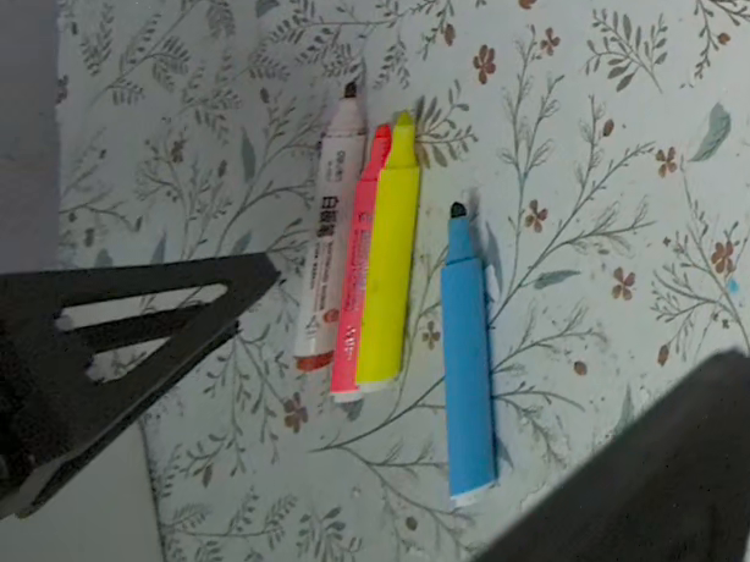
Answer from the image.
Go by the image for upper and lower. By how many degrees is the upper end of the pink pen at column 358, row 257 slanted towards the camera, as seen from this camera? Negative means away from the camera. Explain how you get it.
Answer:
Ends: upper column 376, row 125; lower column 338, row 401
Axis, lower to upper (right, down, forward): [0.00, -1.00, -0.02]
Result: 0
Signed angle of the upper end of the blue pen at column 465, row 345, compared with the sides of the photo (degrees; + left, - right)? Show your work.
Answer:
Ends: upper column 458, row 203; lower column 472, row 499
Result: 3
